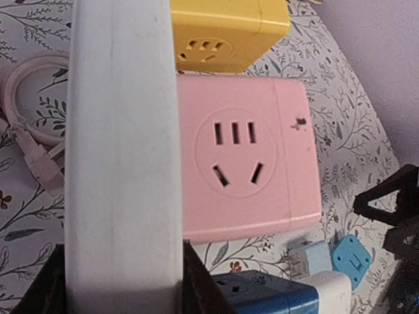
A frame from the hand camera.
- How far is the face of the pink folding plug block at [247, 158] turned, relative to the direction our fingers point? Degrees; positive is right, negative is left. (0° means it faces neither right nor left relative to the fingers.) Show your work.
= Normal (right, down, forward): [0.31, -0.14, -0.94]
Fingers: [-0.23, -0.58, 0.78]
Result: 5
